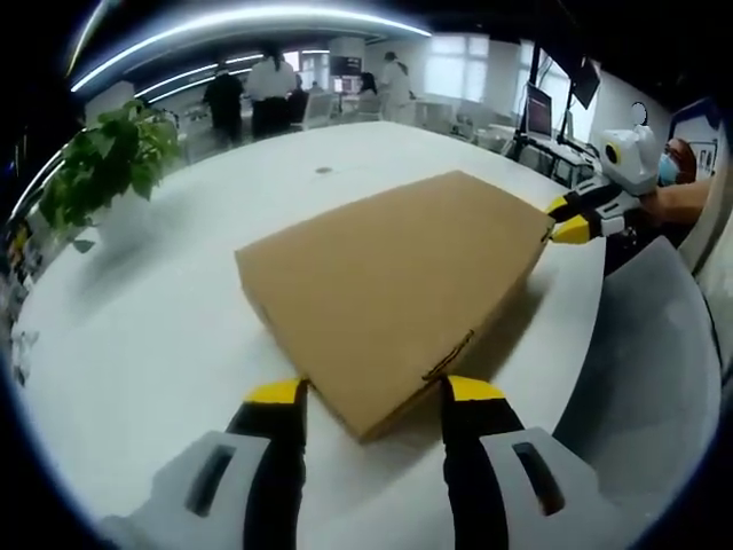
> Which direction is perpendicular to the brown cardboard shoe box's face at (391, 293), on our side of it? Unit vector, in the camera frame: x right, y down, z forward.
x=0.01, y=-0.70, z=-0.72
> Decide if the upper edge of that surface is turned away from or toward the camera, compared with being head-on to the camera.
away from the camera
